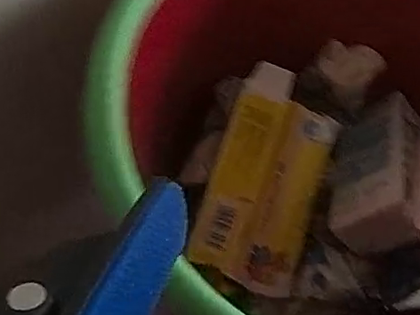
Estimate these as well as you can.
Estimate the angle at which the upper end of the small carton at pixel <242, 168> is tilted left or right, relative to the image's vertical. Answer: Right by 18°.
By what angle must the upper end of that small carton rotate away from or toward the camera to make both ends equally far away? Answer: Turn it away from the camera by 7°.
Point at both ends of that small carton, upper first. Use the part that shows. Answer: <276, 66> and <211, 269>
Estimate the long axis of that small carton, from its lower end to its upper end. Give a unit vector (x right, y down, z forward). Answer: x=0.31, y=-0.94, z=-0.12
